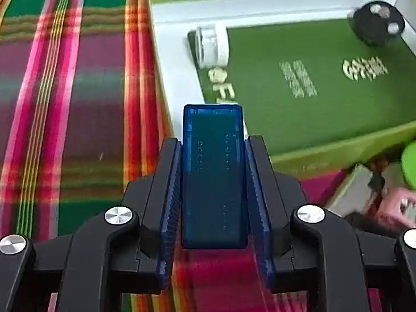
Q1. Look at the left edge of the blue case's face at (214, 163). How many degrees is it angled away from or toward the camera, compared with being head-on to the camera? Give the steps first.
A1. Normal (right, down, forward): [0.04, -0.36, -0.93]
Result: toward by 3°

